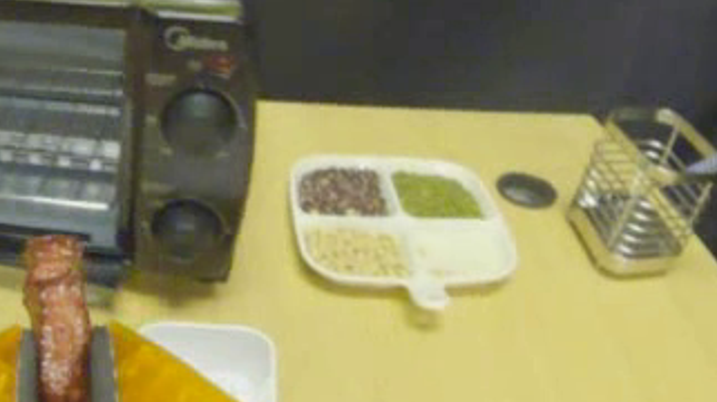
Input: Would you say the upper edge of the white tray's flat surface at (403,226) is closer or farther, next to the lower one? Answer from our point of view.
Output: farther
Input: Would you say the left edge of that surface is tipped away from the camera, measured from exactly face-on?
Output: no
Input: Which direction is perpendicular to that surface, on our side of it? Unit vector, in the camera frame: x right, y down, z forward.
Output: [0.19, -0.78, -0.60]
